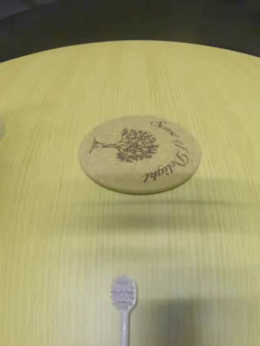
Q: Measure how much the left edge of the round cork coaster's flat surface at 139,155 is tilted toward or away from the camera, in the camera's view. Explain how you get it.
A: Normal (right, down, forward): x=-0.03, y=-0.60, z=-0.80
Result: 0°
